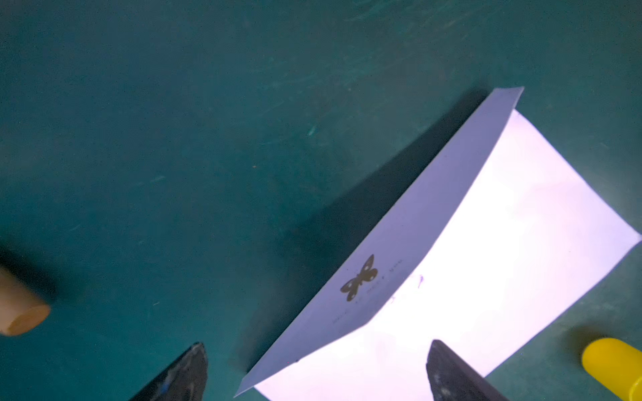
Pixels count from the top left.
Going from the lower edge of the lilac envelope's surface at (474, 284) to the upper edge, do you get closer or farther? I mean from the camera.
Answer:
closer
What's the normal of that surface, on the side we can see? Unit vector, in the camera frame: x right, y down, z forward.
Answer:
x=-0.08, y=0.14, z=-0.99
